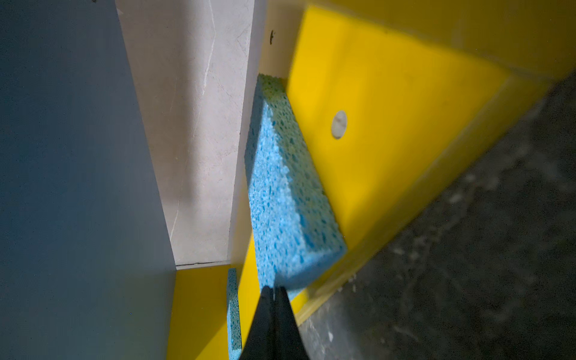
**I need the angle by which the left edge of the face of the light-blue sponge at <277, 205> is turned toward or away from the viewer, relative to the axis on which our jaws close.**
Away from the viewer by 69°.

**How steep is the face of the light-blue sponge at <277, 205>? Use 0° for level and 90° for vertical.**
4°.

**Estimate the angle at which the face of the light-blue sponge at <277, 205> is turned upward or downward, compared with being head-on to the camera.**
0°.

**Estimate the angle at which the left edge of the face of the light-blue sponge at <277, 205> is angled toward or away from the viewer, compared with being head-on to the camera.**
Away from the viewer by 68°.

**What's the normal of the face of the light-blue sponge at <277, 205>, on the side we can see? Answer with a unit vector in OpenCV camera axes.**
[-0.90, -0.04, -0.43]

